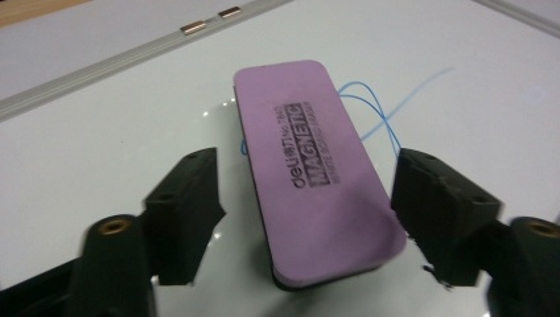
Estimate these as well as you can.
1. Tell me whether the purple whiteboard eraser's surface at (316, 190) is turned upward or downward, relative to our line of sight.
up
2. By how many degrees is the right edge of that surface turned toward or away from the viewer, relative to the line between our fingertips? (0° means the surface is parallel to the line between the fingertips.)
3° away
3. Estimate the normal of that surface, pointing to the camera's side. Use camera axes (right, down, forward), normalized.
(0.04, -0.57, -0.82)
